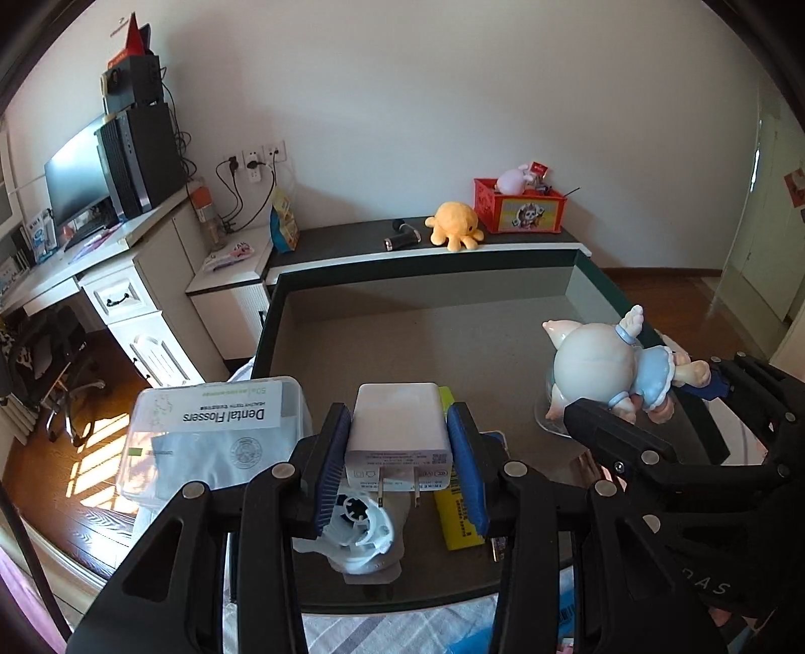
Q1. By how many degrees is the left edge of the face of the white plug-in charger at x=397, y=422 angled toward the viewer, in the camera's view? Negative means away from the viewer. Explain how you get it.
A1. Normal (right, down, forward): [-0.08, -0.89, -0.44]
Result: -7

